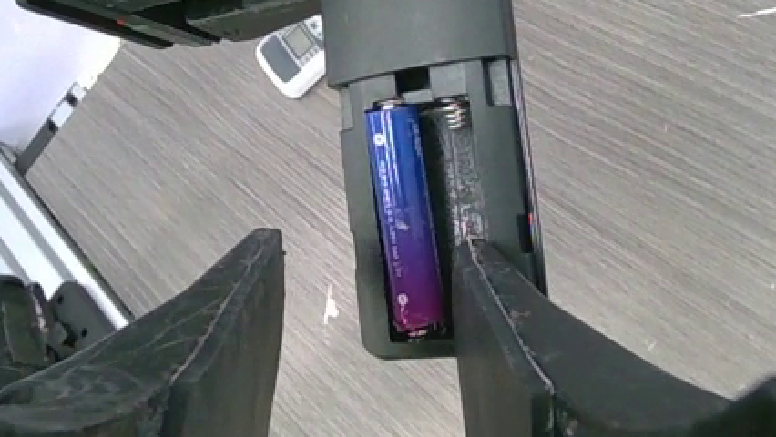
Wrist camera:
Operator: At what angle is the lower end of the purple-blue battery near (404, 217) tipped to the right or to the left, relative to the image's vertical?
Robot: right by 7 deg
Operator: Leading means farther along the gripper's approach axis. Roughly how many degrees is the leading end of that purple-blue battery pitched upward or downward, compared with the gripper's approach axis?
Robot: up by 35 deg
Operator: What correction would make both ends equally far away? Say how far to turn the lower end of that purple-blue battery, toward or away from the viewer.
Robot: 0 deg
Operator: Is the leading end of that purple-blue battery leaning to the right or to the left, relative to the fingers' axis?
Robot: left
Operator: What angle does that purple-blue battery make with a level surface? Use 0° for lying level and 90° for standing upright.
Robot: 20 deg
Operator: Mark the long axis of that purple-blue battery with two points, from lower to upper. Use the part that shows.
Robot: (419, 334) and (389, 103)
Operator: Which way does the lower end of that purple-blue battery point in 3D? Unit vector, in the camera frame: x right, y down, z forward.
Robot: (0.13, 0.99, 0.00)
